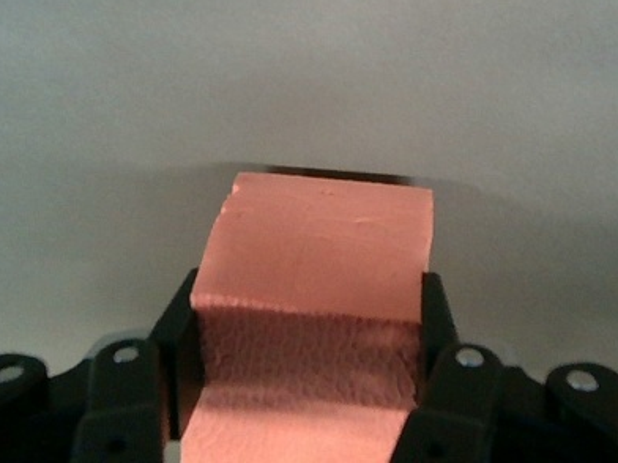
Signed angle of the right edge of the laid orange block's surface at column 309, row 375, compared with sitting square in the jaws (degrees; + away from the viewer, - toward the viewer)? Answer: -5
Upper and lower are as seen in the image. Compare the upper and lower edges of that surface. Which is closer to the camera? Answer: Upper
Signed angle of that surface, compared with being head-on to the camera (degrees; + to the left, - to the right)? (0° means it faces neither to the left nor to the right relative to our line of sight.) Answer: 11
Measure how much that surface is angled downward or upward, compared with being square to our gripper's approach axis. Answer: 11 degrees down
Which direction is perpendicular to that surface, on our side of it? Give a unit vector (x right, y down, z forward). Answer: x=-0.15, y=0.48, z=-0.86
